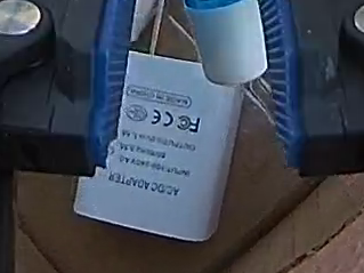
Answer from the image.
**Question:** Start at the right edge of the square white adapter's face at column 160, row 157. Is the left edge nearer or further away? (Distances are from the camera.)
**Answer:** further away

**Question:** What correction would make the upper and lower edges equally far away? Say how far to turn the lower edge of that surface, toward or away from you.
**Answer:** turn it 5° toward me

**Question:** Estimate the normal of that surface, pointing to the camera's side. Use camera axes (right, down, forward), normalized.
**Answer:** (-0.21, 0.06, -0.98)

